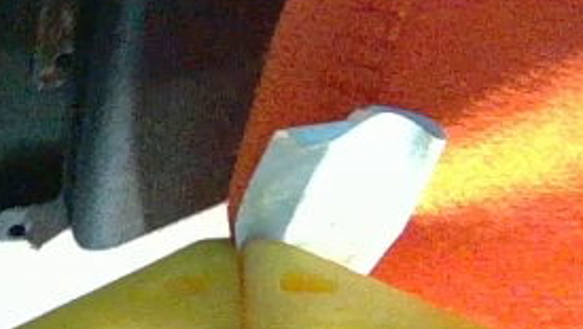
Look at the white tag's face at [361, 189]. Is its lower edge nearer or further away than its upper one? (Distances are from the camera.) Further away.
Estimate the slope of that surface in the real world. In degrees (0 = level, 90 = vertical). 43°.
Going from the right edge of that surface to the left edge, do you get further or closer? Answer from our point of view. Closer.
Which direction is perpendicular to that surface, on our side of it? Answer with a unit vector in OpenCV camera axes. x=0.59, y=0.39, z=-0.70
